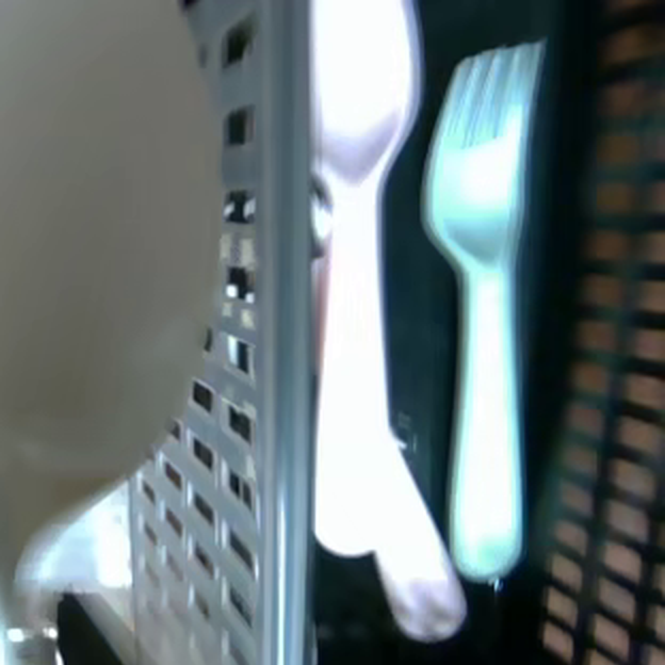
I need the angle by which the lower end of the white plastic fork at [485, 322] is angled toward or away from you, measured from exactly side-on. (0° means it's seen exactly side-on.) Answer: 17 degrees away
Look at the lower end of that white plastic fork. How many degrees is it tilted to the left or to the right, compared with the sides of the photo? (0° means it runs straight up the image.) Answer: 2 degrees right
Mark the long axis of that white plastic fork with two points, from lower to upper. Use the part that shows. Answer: [491, 581] and [477, 53]
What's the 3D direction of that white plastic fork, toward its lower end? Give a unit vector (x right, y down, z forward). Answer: (0.09, 0.96, 0.26)
